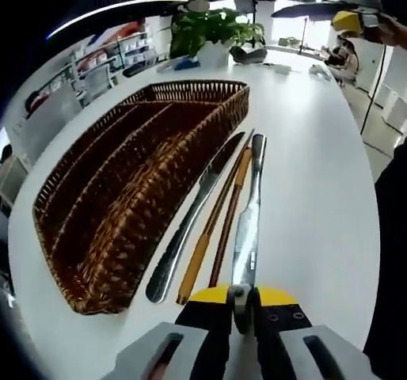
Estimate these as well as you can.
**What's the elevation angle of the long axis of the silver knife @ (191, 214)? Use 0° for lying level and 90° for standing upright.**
0°

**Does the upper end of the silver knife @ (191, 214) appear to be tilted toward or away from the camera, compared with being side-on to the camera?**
Away

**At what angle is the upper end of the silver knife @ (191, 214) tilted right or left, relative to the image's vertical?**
26° right

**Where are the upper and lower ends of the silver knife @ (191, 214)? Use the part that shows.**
(239, 129) and (153, 302)

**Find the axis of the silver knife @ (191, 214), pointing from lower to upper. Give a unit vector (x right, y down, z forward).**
(0.41, -0.76, 0.50)

